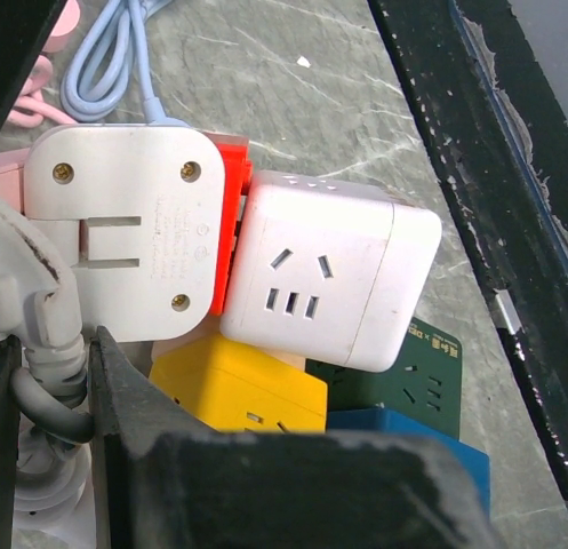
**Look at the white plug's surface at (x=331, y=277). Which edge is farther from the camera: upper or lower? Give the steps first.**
Normal (right, down, forward): x=0.13, y=0.28, z=-0.95
Result: Lower.

